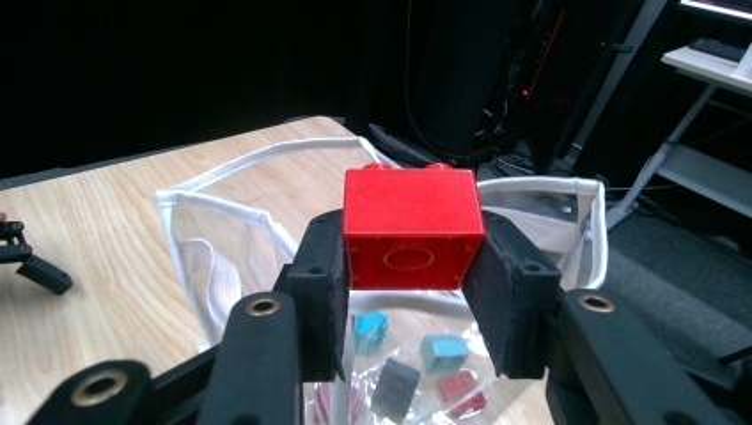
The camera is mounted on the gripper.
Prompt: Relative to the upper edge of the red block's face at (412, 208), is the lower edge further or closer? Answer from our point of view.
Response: Closer.

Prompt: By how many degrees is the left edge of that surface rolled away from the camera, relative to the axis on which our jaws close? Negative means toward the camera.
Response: -1

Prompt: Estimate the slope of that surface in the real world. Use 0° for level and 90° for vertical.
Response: 17°.

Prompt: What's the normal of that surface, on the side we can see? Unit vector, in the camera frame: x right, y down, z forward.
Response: x=0.02, y=-0.57, z=-0.82

